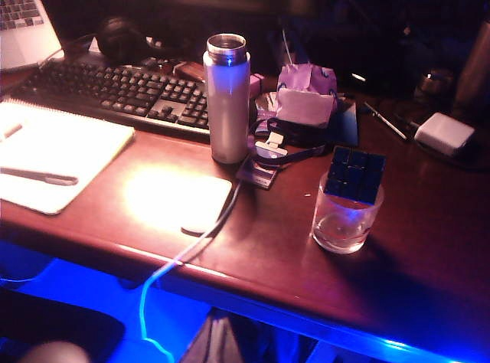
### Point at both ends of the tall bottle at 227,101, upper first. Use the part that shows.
226,33 and 228,163

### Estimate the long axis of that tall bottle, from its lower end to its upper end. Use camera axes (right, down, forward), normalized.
[0.02, -0.72, -0.69]

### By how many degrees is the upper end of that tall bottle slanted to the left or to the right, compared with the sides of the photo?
1 degree left

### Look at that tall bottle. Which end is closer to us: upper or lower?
upper

